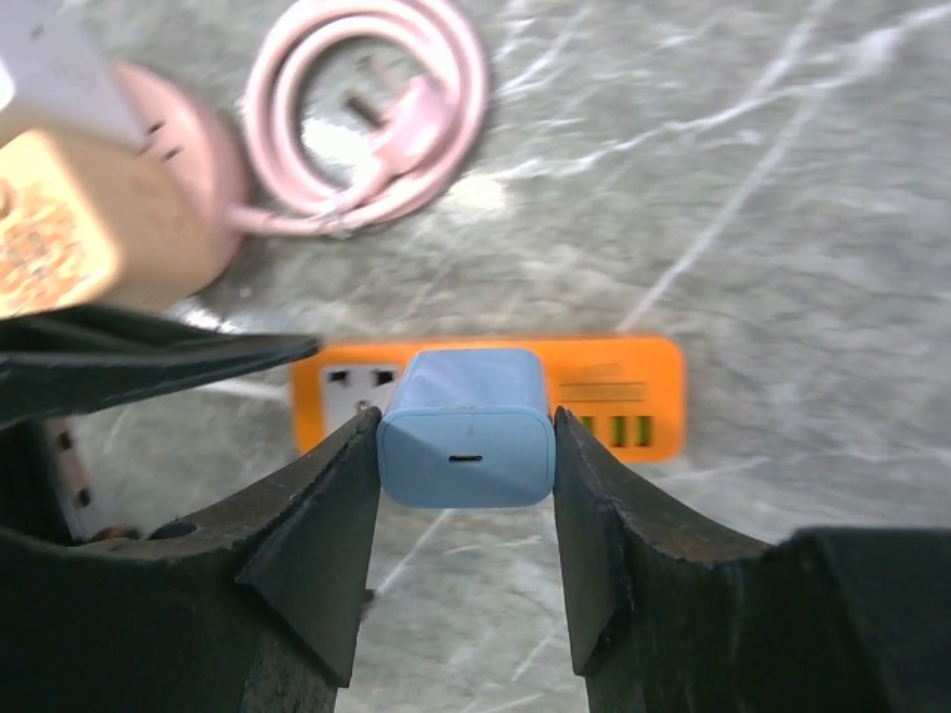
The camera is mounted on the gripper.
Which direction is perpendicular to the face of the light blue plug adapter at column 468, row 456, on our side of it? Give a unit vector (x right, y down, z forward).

x=-0.06, y=0.32, z=-0.95

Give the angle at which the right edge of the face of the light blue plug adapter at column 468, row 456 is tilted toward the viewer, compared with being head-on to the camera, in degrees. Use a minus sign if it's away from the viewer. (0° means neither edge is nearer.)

5

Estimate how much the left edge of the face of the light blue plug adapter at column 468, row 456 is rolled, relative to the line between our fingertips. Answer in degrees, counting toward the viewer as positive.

-2

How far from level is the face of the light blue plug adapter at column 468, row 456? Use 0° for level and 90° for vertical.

12 degrees

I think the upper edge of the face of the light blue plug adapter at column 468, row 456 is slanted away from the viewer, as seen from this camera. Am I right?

no

